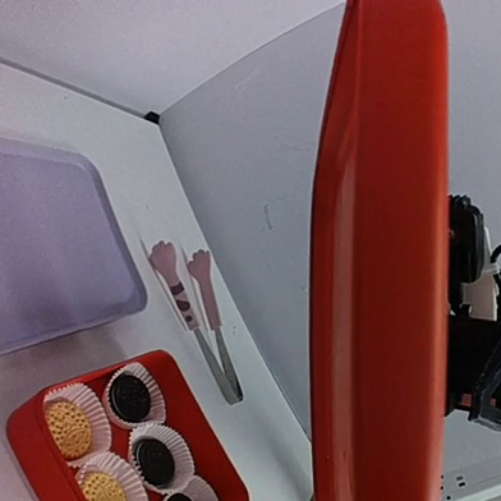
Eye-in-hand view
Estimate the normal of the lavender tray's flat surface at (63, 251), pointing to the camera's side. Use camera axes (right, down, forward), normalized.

(0.81, -0.47, -0.36)

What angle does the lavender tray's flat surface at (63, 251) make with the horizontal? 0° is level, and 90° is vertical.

0°

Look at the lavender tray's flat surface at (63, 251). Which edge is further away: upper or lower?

Upper

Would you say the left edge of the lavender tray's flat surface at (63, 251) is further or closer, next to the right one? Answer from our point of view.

Closer

